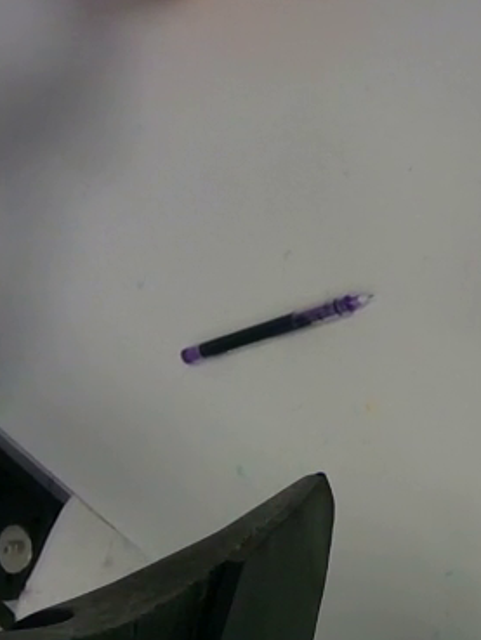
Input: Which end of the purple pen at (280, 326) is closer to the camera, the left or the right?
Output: Right
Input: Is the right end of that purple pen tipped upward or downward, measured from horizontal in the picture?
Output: Up
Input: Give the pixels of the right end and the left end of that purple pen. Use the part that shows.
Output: (372, 297) and (181, 357)
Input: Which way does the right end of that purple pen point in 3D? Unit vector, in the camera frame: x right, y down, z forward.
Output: x=0.75, y=-0.27, z=-0.60
